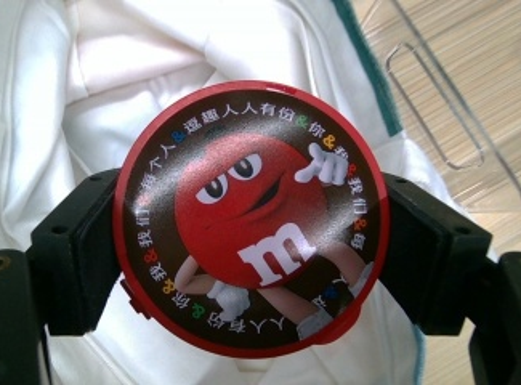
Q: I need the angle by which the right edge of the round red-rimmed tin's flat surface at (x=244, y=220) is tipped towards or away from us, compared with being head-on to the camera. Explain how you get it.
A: Normal (right, down, forward): x=0.11, y=-0.03, z=-0.99
Result: 4° away
